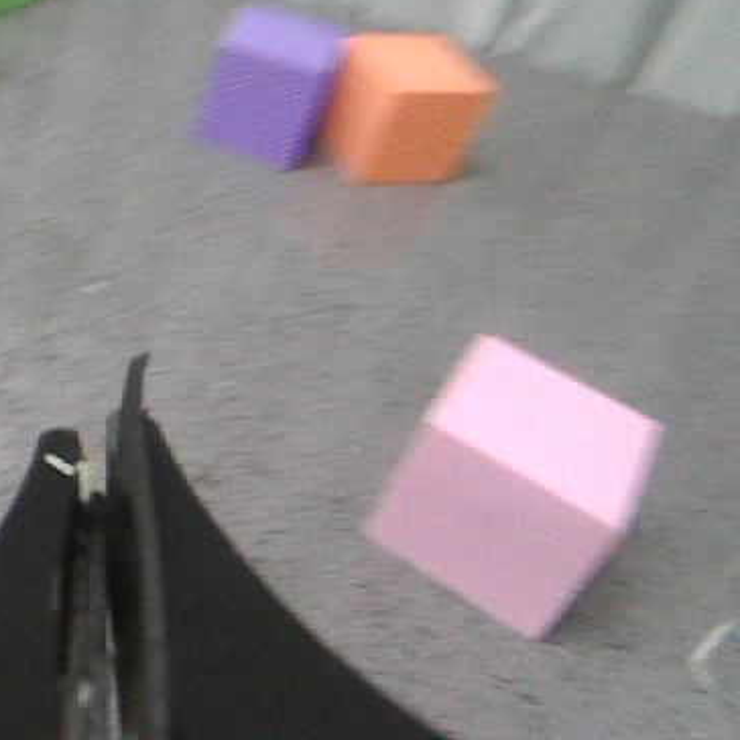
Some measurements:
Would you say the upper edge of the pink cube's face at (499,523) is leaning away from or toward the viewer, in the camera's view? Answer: Toward
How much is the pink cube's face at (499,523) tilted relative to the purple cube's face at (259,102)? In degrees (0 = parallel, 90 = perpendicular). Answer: 15 degrees
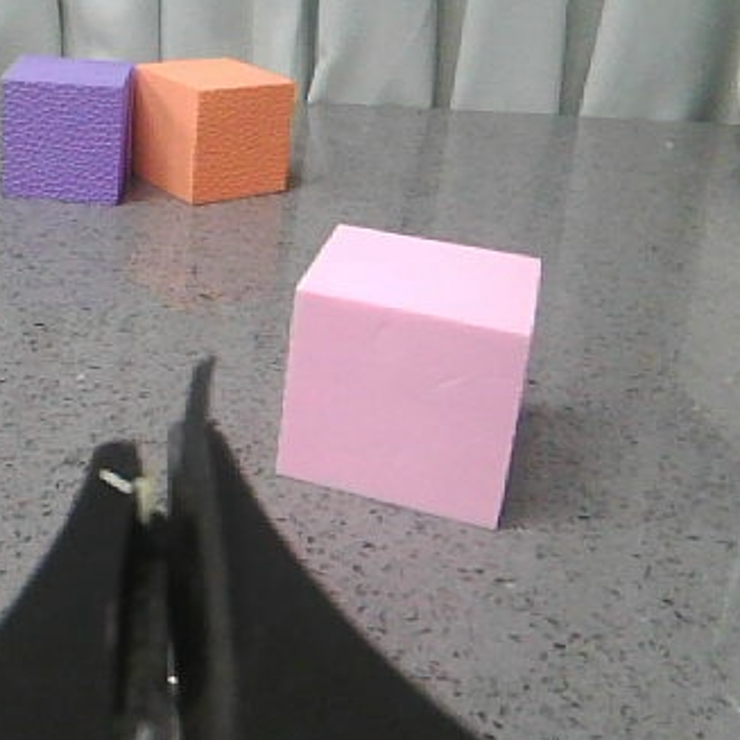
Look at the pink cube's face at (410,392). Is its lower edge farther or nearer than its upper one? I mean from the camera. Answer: Farther
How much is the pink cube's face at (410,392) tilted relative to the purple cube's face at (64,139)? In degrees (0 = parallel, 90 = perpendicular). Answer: 17 degrees
